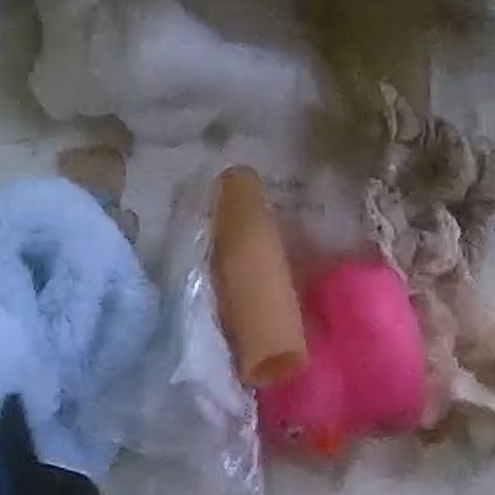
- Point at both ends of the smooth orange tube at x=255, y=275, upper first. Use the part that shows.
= x=228, y=168 and x=278, y=383
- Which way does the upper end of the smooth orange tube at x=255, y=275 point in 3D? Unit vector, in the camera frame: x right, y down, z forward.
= (-0.23, -0.89, 0.39)
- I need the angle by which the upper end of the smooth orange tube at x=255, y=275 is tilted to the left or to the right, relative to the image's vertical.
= 13 degrees to the left
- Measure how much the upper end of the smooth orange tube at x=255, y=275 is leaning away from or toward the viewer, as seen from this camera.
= 21 degrees away from the viewer
